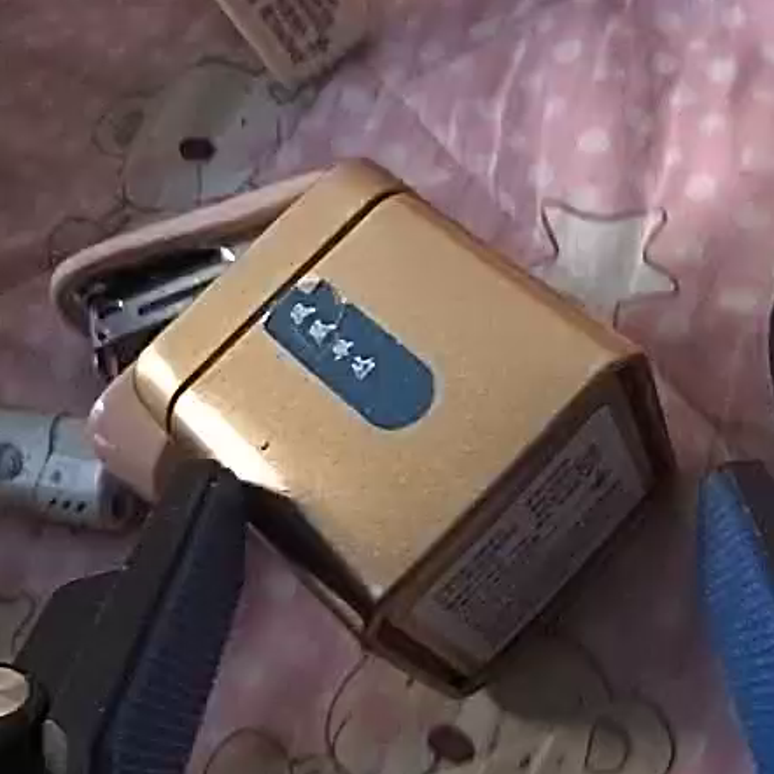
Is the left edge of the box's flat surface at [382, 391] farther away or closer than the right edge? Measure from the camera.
farther away

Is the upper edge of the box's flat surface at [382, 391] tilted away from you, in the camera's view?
yes

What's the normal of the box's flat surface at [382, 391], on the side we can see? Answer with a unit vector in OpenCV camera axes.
x=-0.19, y=-0.38, z=-0.90

